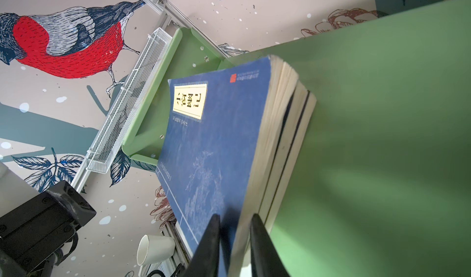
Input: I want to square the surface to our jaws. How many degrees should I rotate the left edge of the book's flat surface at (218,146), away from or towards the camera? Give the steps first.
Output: Normal (right, down, forward): (-0.79, -0.16, -0.60)
Line between the fingertips: (1.00, 0.00, 0.02)
Result: Turn it 53 degrees towards the camera
